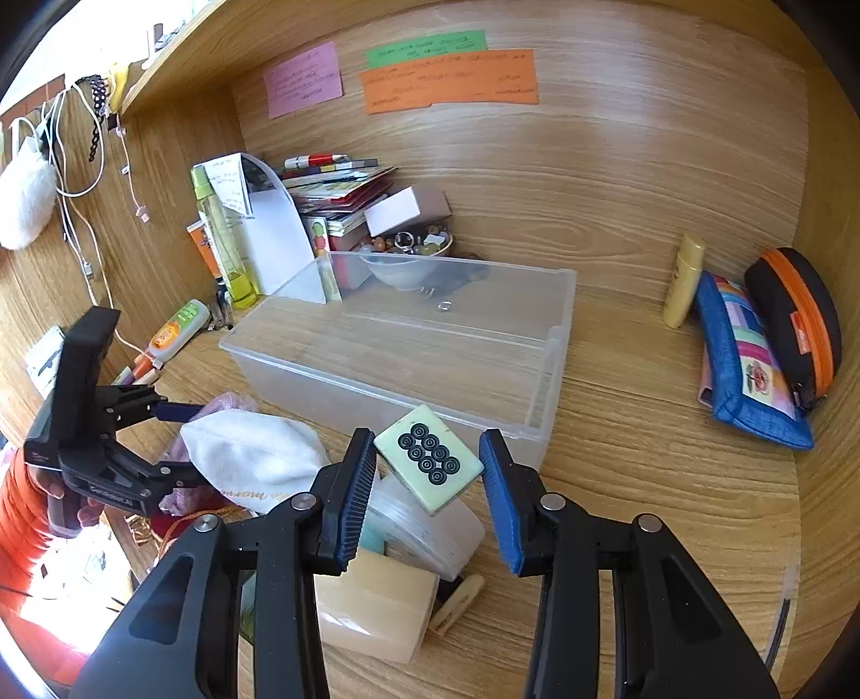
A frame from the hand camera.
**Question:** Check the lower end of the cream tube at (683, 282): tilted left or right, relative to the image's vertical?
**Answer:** left

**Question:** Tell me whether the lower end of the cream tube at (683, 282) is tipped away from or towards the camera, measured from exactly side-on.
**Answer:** away

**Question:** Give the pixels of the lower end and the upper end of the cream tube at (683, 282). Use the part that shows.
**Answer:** (668, 327) and (695, 236)

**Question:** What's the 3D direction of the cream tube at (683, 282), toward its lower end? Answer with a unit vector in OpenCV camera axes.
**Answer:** x=0.13, y=0.74, z=0.66

